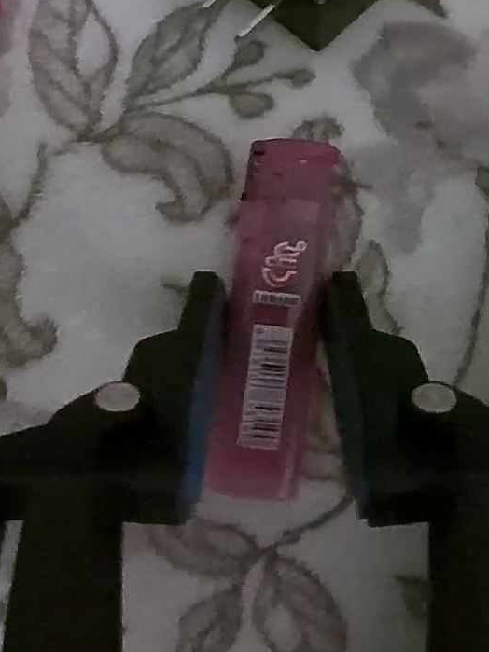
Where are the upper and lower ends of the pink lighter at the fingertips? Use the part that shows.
<288, 139> and <257, 501>
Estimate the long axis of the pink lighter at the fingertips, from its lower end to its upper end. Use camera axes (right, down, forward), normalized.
[0.10, -0.99, 0.07]
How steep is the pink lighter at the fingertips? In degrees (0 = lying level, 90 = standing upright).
3 degrees
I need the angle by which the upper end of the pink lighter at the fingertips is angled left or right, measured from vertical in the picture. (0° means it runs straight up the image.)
5 degrees right
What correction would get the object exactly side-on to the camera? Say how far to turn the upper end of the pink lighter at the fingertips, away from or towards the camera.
turn it 5 degrees towards the camera
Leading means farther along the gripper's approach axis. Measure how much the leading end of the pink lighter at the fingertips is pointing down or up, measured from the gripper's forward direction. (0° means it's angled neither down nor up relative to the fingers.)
52 degrees up
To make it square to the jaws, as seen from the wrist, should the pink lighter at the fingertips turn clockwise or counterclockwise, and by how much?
turn it 6 degrees counterclockwise
